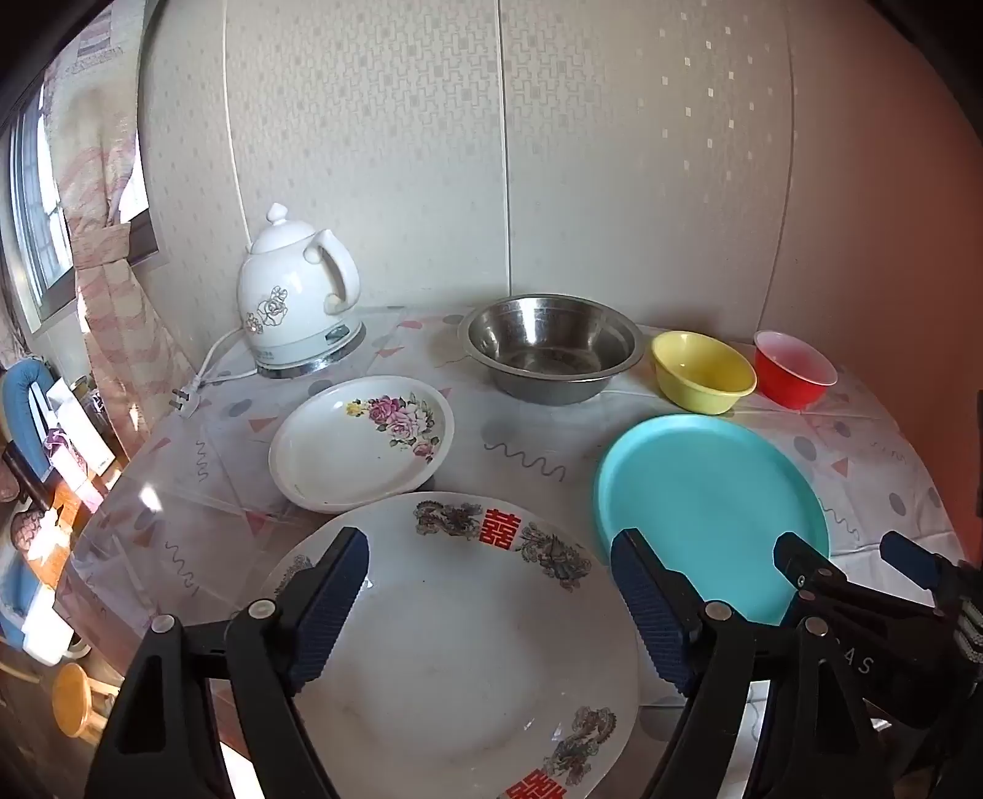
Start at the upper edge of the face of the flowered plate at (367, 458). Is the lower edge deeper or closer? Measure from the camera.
Closer
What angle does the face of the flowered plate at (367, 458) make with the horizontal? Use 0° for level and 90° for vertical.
2 deg
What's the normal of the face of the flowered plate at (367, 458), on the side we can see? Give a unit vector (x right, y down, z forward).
x=-0.05, y=-0.78, z=-0.62
